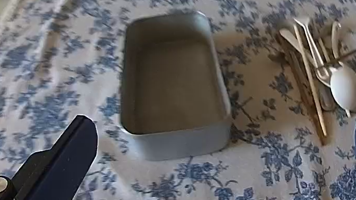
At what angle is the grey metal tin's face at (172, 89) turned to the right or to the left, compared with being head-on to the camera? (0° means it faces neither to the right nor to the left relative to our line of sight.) 10° to the left.
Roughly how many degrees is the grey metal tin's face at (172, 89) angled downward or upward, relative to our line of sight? 41° upward.
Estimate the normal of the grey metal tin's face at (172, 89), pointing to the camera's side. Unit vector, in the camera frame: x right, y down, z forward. x=-0.12, y=-0.62, z=-0.77
